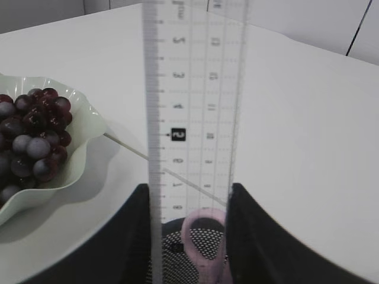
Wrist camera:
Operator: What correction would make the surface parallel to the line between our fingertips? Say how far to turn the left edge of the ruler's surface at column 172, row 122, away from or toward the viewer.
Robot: 0 deg.
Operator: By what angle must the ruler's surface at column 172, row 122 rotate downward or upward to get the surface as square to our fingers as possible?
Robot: Turn it downward by 3 deg.
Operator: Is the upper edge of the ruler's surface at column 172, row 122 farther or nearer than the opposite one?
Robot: Nearer.
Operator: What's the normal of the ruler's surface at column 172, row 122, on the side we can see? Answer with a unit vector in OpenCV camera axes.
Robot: x=0.02, y=0.40, z=-0.91
